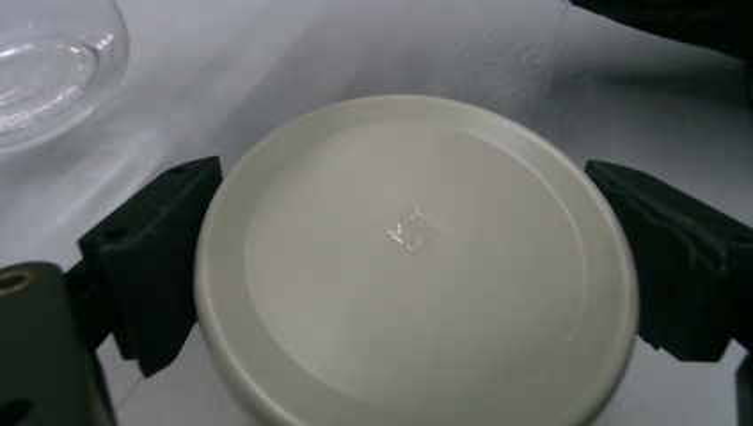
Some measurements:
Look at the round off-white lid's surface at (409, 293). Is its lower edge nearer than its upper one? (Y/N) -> Y
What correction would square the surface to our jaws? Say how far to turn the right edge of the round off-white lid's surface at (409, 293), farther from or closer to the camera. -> 0°
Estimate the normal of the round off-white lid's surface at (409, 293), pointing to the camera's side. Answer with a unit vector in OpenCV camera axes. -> [0.01, -0.51, -0.86]
